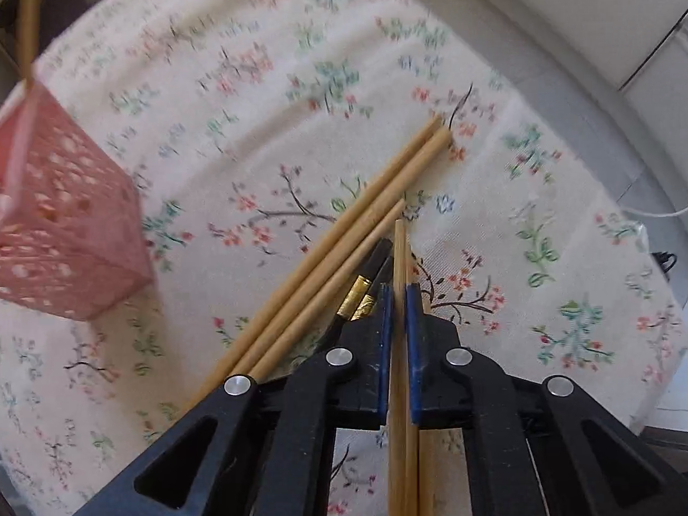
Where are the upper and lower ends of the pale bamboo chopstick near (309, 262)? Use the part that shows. (439, 118) and (190, 409)
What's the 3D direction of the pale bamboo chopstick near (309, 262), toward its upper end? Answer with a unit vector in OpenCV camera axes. [0.64, -0.75, 0.15]
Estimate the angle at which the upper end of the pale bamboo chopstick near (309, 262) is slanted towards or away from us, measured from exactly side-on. away by 6 deg
